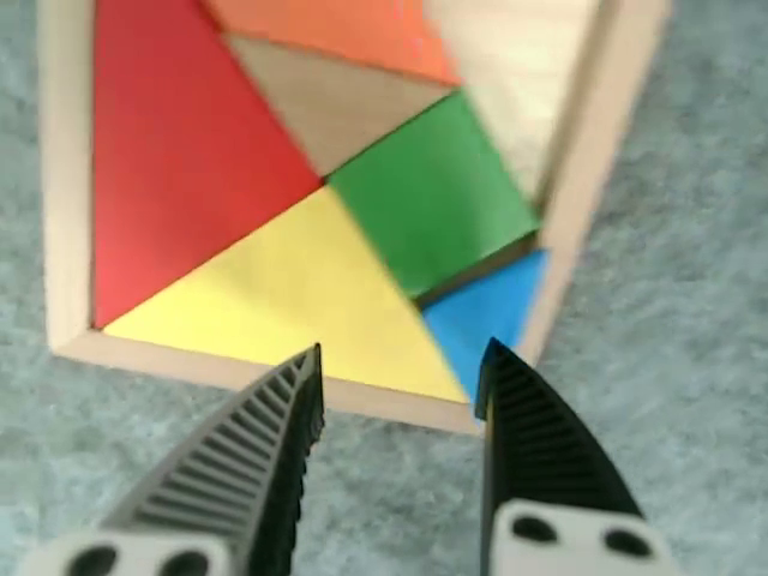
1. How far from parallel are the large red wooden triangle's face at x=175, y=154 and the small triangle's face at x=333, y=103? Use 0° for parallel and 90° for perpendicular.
5 deg.
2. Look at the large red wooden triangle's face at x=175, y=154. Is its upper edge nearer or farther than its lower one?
Nearer.
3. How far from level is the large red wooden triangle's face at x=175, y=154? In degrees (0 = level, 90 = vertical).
1 deg.
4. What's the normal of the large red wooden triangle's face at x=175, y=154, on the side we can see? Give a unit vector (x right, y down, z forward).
(0.04, 0.53, -0.84)
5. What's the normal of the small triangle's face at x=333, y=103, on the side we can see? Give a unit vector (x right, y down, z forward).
(0.06, 0.47, -0.88)
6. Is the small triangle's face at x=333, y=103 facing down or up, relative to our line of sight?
Down.
